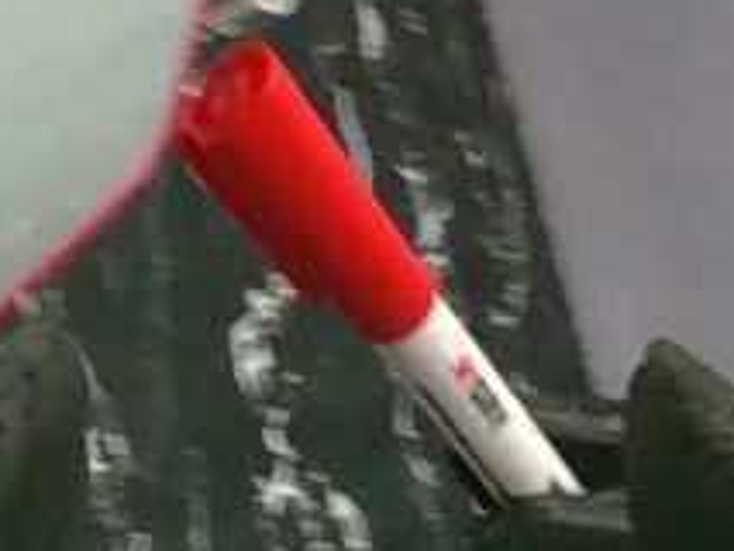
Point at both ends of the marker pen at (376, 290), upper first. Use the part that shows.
(198, 78) and (557, 506)
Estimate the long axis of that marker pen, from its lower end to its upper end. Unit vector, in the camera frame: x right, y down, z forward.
(-0.46, -0.55, -0.69)
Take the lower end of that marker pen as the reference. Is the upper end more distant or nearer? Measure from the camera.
Nearer
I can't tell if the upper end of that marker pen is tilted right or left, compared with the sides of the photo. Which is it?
Left
